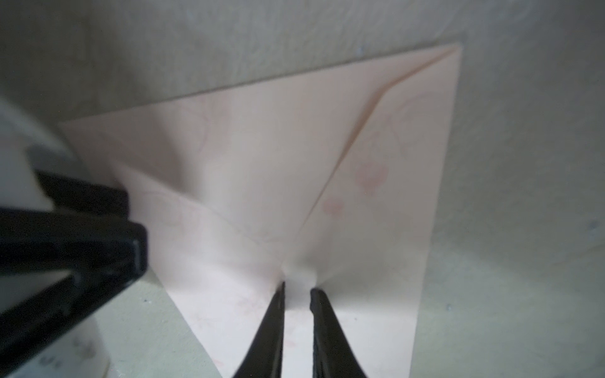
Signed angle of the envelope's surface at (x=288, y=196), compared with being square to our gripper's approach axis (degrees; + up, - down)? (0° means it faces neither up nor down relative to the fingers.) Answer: -3
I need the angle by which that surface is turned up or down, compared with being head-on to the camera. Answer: 32° down
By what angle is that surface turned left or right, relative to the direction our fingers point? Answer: 4° left
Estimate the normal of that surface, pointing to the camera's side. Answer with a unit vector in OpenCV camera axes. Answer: x=-0.04, y=0.50, z=-0.86
